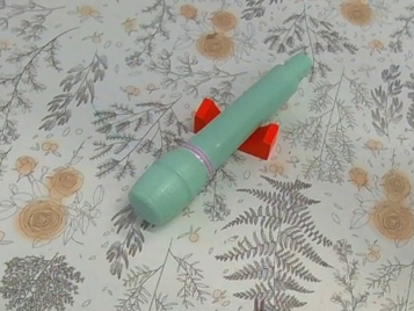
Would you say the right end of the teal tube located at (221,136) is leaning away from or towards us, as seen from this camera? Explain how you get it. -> Ends: right (308,56); left (138,213)
Axis, left to right (right, down, forward): (0.62, -0.57, 0.53)
Result: away from us
